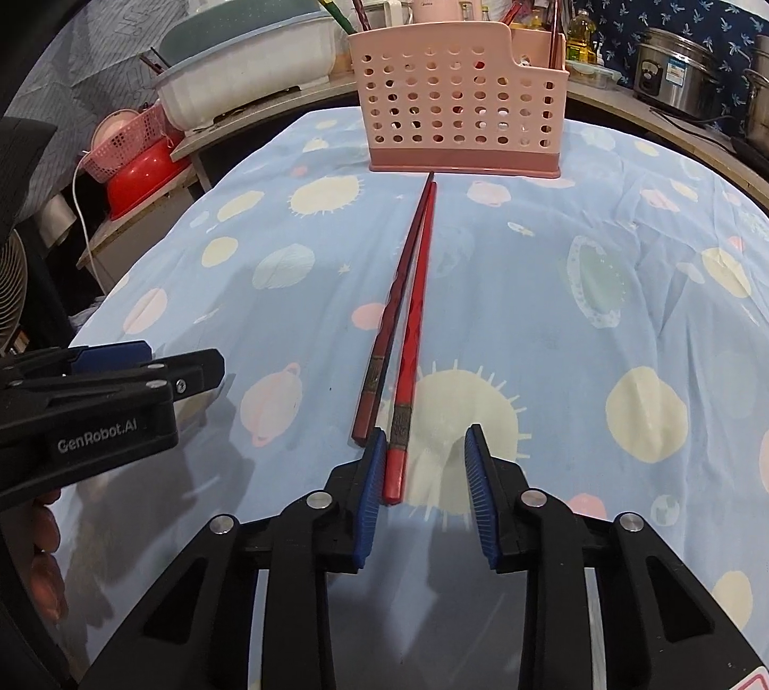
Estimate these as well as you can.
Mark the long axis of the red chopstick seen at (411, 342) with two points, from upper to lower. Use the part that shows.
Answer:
(434, 180) and (392, 504)
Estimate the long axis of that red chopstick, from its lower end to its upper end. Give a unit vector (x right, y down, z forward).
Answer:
(0.15, -0.80, 0.59)
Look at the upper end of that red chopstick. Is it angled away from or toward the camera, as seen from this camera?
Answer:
Away.
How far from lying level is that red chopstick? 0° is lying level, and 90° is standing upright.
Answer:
1°.
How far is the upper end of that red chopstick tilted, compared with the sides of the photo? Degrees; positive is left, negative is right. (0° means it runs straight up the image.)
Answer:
-7
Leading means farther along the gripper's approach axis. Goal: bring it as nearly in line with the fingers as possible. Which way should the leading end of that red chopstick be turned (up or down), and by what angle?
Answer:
Turn it 40° down.
